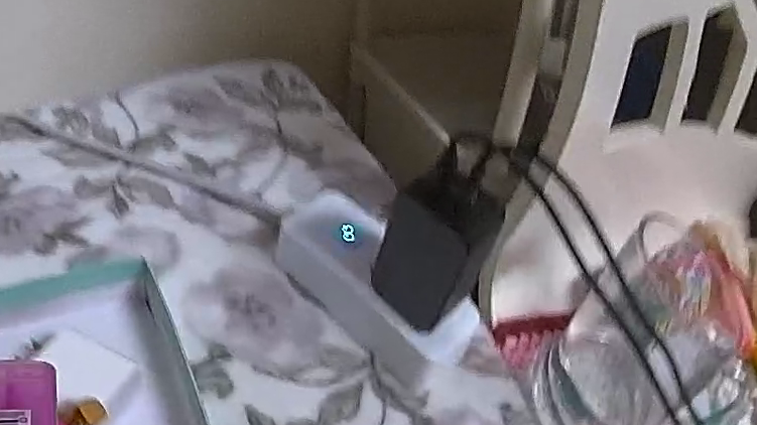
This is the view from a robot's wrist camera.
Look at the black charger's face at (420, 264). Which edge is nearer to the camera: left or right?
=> the right edge
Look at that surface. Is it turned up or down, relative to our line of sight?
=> down
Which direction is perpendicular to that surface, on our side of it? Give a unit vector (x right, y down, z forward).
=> [-0.57, 0.45, -0.69]
